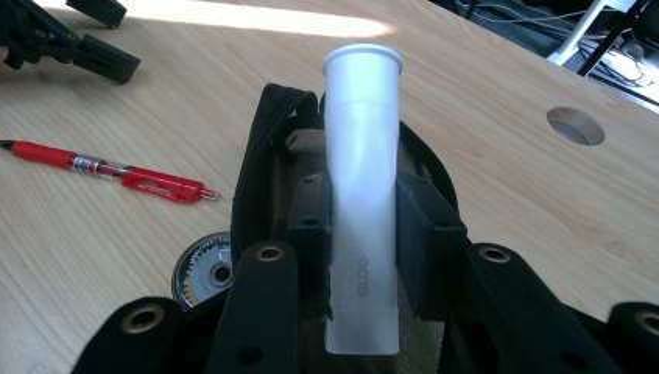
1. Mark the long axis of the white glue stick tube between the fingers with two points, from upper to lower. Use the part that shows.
(363, 44) and (363, 355)
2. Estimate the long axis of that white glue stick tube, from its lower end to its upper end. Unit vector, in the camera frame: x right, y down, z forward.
[0.02, -0.99, 0.15]
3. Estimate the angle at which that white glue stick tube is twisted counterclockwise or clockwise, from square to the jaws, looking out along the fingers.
clockwise by 1 deg
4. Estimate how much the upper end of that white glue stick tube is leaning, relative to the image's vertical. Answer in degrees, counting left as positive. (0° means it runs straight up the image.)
0
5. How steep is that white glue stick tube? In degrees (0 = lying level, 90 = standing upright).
28 deg
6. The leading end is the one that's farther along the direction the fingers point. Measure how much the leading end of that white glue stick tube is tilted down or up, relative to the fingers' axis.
up by 63 deg
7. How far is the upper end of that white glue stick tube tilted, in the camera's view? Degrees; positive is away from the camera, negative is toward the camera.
9
